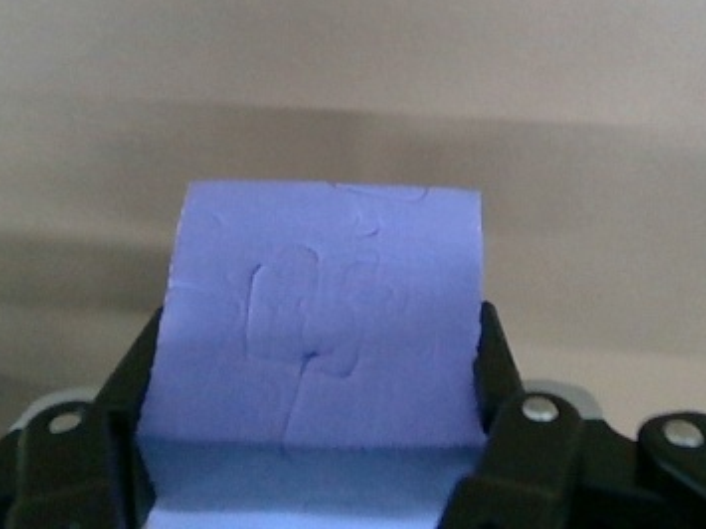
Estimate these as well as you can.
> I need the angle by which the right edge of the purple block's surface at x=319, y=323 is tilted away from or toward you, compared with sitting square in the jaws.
0°
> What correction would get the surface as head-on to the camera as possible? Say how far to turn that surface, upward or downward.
Turn it downward by 33°
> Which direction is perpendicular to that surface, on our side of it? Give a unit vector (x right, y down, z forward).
(-0.02, -0.60, -0.80)
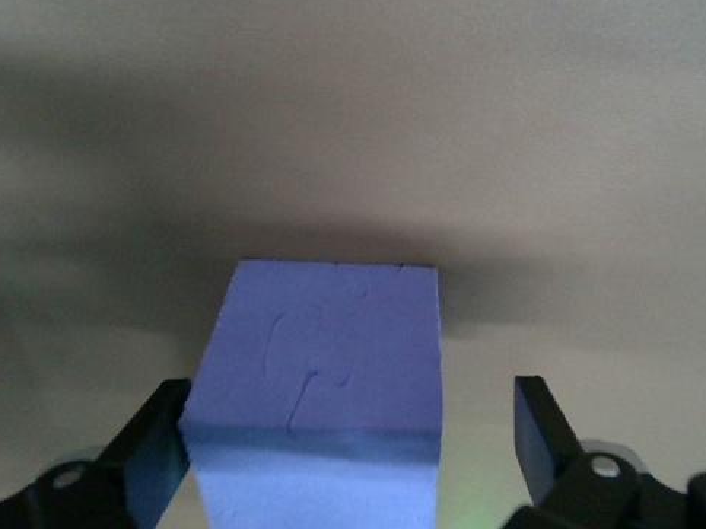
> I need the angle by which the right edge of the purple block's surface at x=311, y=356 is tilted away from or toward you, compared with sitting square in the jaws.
Away from me by 2°
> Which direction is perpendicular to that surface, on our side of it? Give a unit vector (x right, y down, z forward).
(-0.02, -0.78, -0.63)
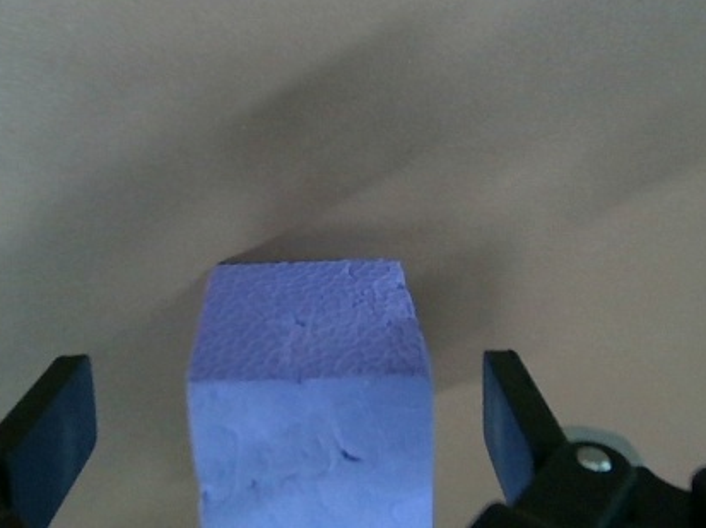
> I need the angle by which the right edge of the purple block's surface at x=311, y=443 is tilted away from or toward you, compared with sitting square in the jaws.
Away from me by 1°
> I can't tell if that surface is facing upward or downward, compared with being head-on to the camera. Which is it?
Downward
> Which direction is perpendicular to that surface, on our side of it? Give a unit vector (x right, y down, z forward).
(0.05, 0.39, -0.92)
